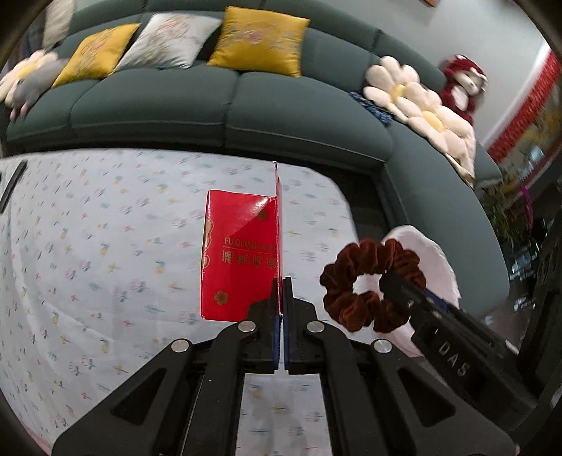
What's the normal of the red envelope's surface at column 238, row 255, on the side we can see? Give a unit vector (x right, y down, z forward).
x=0.25, y=-0.27, z=-0.93

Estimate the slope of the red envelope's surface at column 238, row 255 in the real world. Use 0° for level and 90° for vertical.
17 deg

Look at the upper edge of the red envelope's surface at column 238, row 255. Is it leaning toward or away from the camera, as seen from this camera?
away

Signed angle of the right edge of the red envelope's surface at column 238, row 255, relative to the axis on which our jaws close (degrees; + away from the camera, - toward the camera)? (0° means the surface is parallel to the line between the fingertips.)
14

